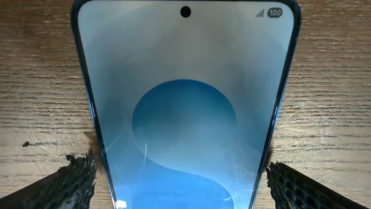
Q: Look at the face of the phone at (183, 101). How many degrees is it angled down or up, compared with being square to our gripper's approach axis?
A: 0°
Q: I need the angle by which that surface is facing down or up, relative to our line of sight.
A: Down by 25°
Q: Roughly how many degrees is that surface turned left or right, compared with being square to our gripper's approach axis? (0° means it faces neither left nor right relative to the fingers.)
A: 0°
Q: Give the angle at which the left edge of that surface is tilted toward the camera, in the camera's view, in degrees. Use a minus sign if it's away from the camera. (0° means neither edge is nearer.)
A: 0
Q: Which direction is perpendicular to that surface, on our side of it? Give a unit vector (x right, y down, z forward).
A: (0.00, 0.44, -0.90)
